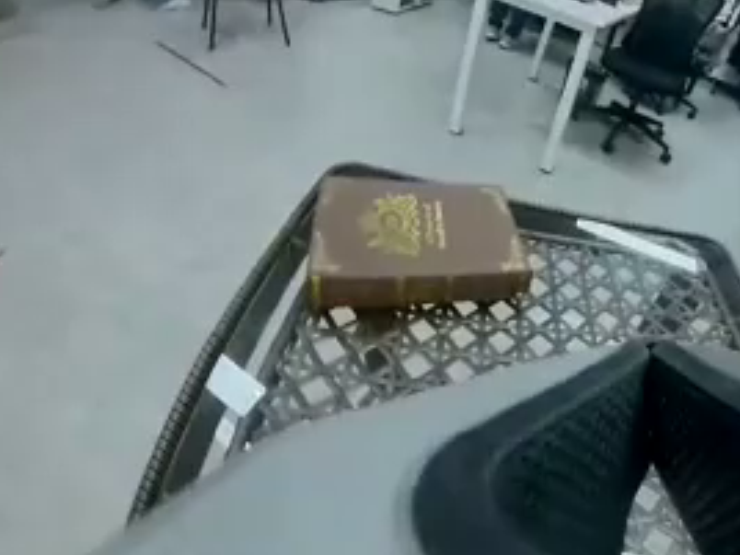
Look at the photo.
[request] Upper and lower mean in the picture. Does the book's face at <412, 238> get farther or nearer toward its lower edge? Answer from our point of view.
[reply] Nearer.
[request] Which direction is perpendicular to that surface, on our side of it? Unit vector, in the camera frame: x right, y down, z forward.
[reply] [0.00, -0.65, -0.76]
